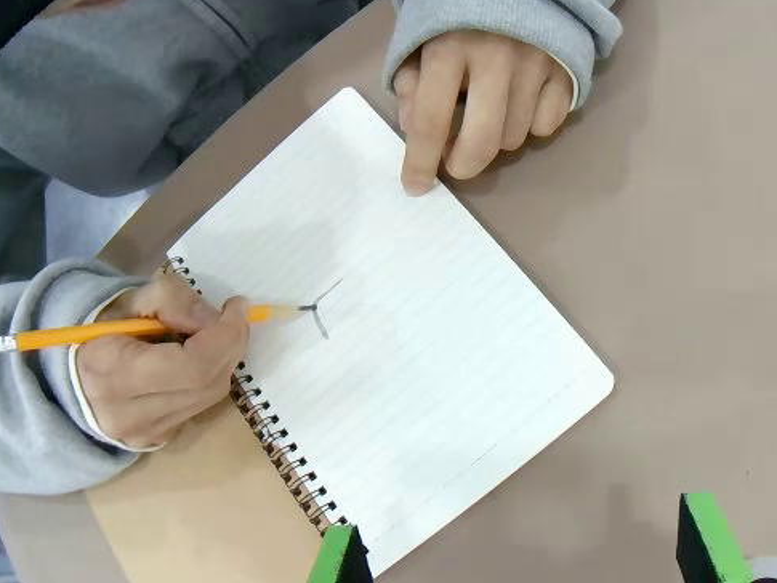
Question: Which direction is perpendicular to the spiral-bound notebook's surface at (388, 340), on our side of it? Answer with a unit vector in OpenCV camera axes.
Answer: x=-0.33, y=-0.24, z=-0.91

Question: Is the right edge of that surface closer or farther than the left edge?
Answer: Closer.

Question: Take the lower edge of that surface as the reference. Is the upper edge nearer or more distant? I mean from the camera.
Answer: More distant.

